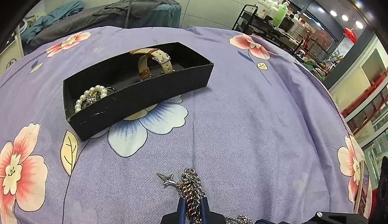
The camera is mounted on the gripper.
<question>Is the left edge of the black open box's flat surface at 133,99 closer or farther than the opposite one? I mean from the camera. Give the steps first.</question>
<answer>Normal (right, down, forward): x=0.61, y=0.64, z=-0.46
Result: closer</answer>
